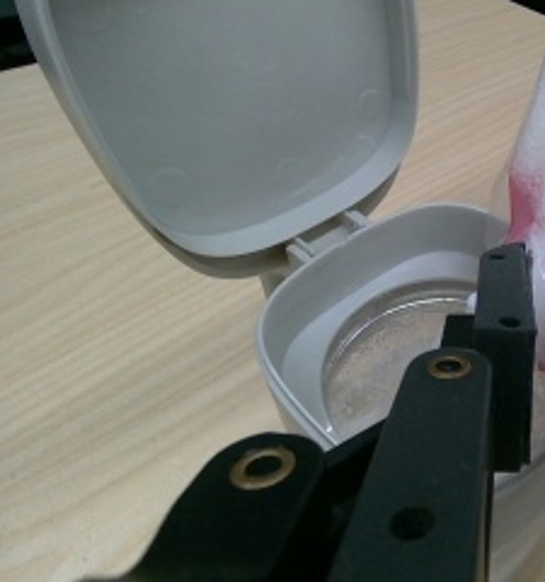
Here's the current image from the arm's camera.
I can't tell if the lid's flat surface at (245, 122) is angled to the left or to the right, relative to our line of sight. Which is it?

right

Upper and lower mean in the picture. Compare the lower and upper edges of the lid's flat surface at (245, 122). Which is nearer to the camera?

the upper edge

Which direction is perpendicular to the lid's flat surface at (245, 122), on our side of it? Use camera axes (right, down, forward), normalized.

(0.54, 0.44, -0.72)

